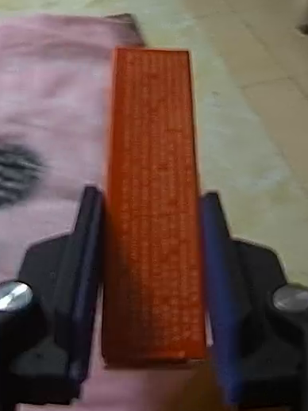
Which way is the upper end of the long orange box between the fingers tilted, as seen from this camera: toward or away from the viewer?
Away.

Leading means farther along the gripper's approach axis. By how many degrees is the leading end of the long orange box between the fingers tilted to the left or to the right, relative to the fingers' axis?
0 deg.

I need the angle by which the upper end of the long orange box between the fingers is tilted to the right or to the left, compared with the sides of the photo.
0 deg.

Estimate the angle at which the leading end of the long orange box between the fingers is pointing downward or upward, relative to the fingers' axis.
Up by 37 deg.

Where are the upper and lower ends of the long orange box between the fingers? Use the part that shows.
(151, 46) and (153, 368)

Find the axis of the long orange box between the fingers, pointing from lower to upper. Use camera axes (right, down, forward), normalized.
(-0.01, -0.91, 0.43)

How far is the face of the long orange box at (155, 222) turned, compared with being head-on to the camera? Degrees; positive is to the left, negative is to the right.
-4

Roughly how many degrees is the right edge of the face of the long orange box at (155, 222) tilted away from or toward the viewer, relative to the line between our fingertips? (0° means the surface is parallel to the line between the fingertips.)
Away by 2 deg.

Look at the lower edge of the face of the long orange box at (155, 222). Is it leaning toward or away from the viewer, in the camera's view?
Toward.

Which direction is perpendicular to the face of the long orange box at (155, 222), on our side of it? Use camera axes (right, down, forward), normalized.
(0.06, -0.43, -0.90)

